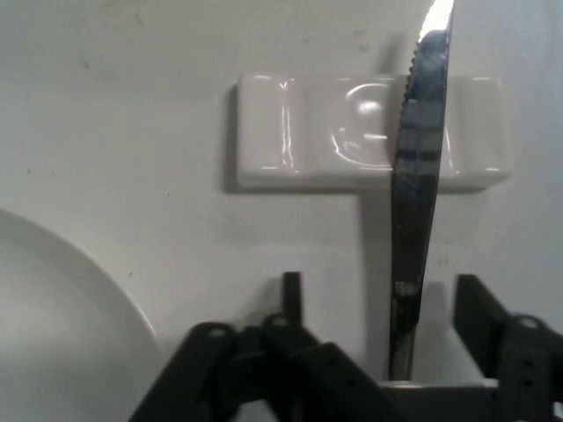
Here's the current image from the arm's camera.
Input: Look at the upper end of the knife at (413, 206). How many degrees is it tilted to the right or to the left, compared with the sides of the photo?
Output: 5° right
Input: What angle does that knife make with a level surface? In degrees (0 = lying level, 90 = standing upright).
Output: 12°
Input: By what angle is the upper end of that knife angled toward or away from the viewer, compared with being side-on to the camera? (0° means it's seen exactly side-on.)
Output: 4° toward
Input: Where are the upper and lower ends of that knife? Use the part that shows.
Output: (431, 29) and (398, 379)
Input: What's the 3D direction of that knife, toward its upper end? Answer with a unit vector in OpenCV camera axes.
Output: x=0.07, y=-0.99, z=-0.09
